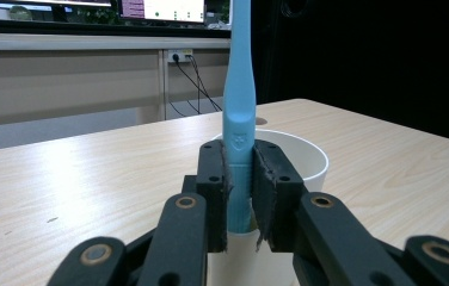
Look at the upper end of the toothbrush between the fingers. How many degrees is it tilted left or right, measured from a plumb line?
6 degrees left
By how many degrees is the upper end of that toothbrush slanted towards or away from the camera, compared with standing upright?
13 degrees away
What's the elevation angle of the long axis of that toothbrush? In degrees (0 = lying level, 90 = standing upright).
76 degrees
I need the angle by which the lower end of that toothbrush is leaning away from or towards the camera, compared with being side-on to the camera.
6 degrees away
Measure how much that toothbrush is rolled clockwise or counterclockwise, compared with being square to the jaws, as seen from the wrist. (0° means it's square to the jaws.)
1 degree counterclockwise
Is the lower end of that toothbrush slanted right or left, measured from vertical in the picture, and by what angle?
0 degrees
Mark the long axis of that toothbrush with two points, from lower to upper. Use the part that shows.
column 240, row 233 and column 239, row 0
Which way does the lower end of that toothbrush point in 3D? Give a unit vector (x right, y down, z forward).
(0.01, 0.98, 0.17)
